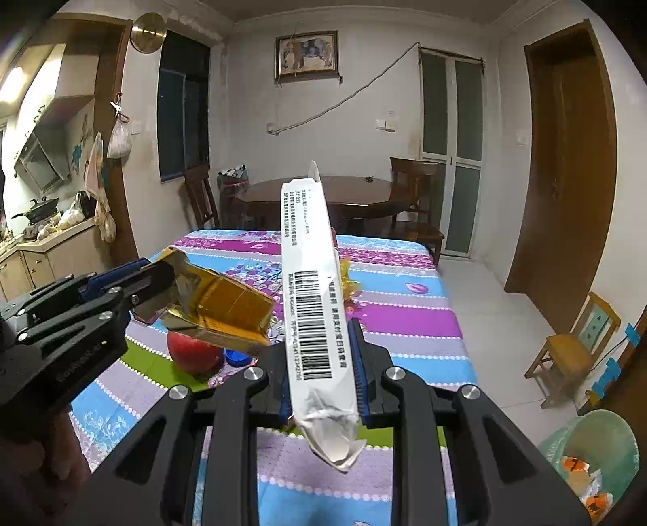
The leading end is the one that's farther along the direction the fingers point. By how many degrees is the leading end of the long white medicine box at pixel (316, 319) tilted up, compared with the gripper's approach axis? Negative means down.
46
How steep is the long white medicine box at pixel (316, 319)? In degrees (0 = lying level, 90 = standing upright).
34 degrees
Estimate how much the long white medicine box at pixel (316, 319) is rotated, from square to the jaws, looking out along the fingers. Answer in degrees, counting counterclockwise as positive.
9
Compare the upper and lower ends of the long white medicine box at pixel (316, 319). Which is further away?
upper
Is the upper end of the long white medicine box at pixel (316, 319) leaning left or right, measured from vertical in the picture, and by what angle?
6 degrees left
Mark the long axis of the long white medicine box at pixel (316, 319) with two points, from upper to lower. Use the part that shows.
(301, 163) and (334, 472)
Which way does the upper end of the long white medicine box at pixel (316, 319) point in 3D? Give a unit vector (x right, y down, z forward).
(-0.11, -0.86, 0.50)
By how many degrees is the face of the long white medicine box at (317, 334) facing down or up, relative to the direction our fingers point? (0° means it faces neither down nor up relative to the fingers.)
43 degrees up
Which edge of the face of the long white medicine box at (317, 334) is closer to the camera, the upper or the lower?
lower
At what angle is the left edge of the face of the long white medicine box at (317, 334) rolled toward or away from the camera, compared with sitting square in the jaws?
2 degrees away
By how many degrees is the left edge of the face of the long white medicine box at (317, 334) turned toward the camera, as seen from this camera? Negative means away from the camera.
-4
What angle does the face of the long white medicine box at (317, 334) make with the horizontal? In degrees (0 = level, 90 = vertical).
34 degrees
